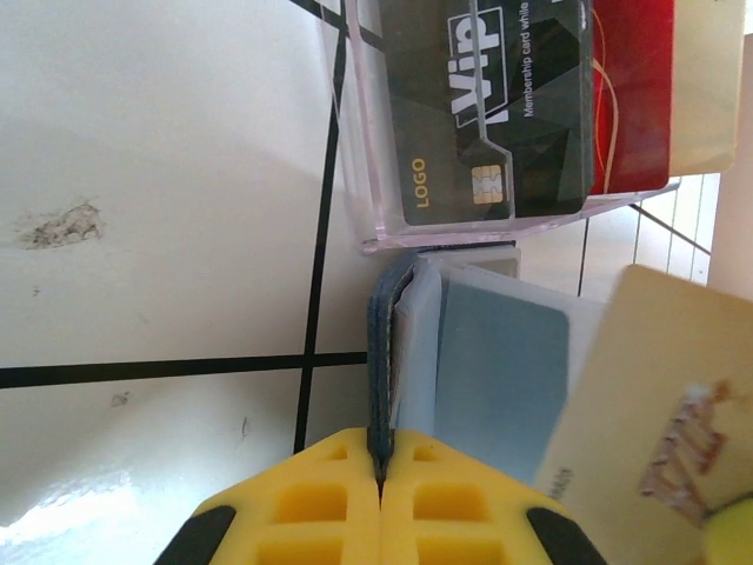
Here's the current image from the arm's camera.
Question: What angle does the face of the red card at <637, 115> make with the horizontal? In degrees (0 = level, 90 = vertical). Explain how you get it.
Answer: Normal (right, down, forward): [-0.18, 0.28, -0.94]
Up: [0.71, 0.09, -0.70]
Result: 56°

